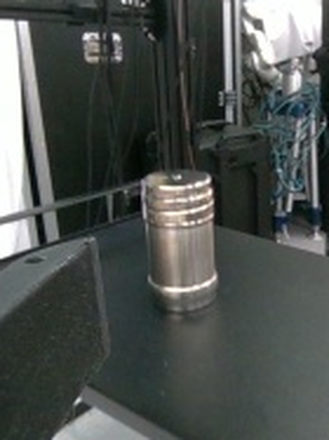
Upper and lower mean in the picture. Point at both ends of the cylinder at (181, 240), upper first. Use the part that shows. (179, 170) and (182, 311)
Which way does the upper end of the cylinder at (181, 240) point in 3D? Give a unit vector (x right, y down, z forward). [-0.03, -0.94, -0.34]
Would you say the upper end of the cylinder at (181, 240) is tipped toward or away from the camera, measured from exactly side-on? toward
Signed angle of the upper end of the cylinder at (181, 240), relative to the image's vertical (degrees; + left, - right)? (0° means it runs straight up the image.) 1
